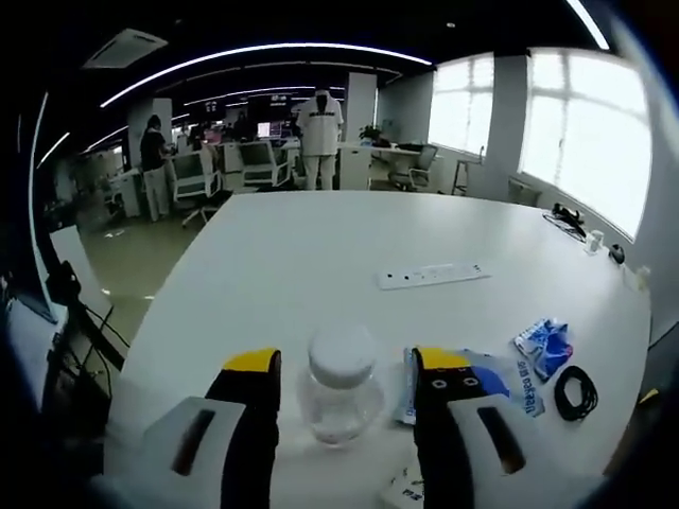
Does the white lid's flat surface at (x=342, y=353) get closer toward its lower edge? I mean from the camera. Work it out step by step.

Normal (right, down, forward): [-0.01, -0.70, -0.72]
Result: Yes.

